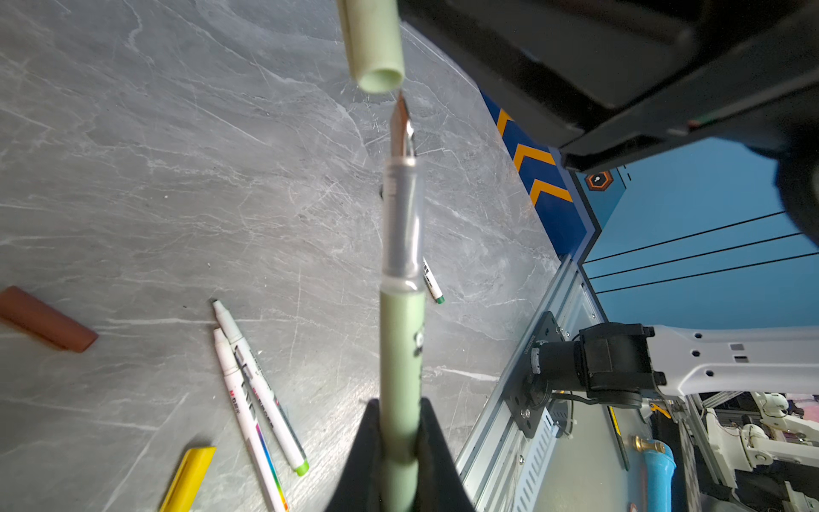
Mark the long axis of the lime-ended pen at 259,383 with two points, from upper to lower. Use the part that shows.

216,299 and 305,473

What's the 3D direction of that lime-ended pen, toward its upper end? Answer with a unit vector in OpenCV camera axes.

(-0.45, -0.89, -0.08)

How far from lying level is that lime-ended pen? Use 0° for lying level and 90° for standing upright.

0 degrees

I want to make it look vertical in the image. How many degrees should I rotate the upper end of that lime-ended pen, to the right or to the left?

turn it right by 27 degrees

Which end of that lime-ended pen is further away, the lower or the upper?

lower

